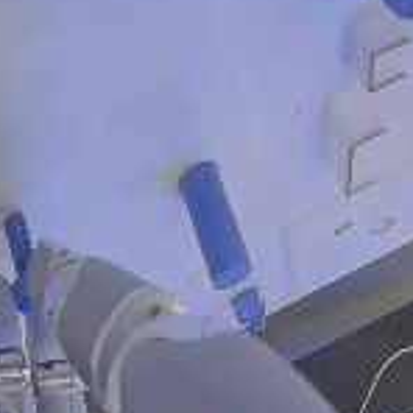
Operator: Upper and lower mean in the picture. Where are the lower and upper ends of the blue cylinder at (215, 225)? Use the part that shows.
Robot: (236, 282) and (193, 168)
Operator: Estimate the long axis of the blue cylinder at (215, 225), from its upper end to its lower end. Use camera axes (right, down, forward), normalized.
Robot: (0.35, 0.77, -0.53)
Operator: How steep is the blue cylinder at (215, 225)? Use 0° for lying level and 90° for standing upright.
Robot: 86°
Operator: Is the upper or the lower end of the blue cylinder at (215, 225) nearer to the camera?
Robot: lower
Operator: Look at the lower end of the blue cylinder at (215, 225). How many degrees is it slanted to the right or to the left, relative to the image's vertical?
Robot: 20° right
